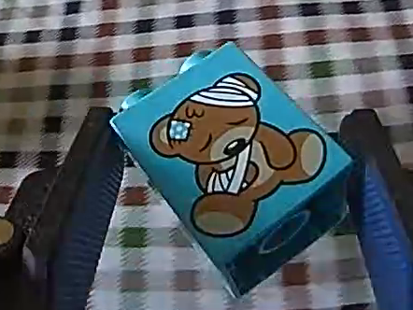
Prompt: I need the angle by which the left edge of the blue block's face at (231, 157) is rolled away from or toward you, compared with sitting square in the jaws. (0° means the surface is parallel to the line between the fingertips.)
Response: away by 7 degrees

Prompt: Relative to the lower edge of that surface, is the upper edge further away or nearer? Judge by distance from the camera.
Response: further away

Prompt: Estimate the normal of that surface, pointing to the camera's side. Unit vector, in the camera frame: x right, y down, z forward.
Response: [-0.15, -0.47, -0.87]

